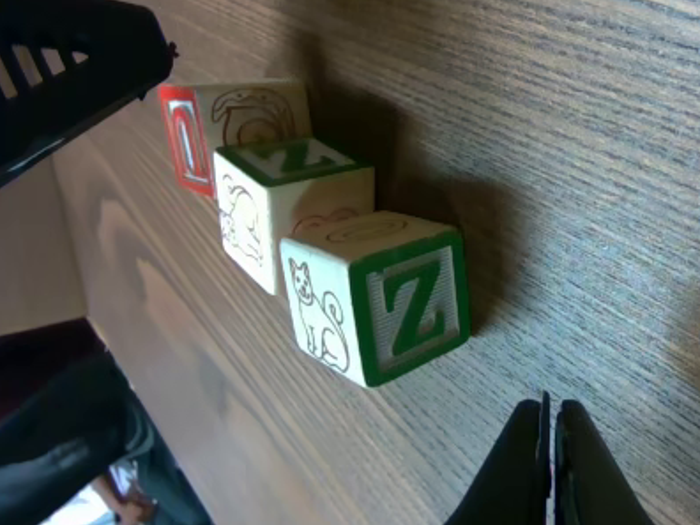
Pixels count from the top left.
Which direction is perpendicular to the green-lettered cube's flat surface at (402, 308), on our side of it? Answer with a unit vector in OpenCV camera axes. x=0.42, y=0.23, z=-0.88
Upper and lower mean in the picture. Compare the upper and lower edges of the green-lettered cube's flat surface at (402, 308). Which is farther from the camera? lower
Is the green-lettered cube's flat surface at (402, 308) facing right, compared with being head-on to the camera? yes
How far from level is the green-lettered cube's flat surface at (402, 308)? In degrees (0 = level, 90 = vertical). 84 degrees
